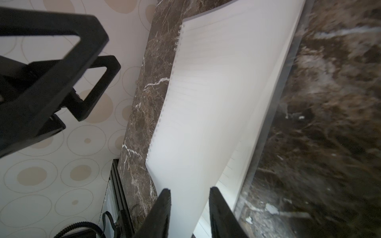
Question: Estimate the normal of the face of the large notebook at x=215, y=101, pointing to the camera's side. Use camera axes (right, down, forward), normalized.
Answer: x=-0.75, y=-0.16, z=-0.64

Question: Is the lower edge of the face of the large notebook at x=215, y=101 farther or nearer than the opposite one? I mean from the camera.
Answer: nearer

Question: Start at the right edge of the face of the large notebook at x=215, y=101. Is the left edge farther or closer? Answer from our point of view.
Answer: farther

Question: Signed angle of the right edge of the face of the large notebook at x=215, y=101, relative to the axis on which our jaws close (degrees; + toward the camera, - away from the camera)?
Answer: 49

